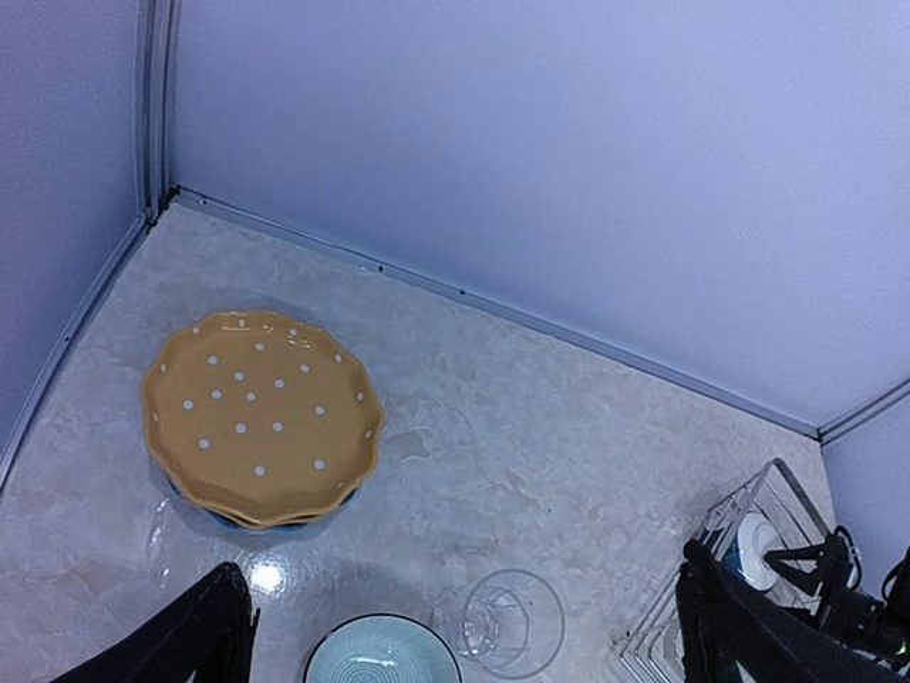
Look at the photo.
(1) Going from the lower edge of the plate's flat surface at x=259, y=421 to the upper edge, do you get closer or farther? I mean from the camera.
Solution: Farther.
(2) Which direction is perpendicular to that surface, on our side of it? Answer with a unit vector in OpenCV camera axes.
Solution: (0.42, -0.62, -0.66)
